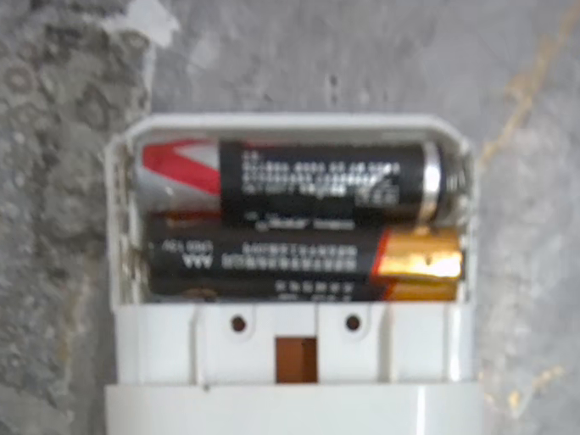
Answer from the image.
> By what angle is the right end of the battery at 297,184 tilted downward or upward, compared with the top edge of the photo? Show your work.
Ends: right 459,191; left 133,177
Result: down by 2 degrees
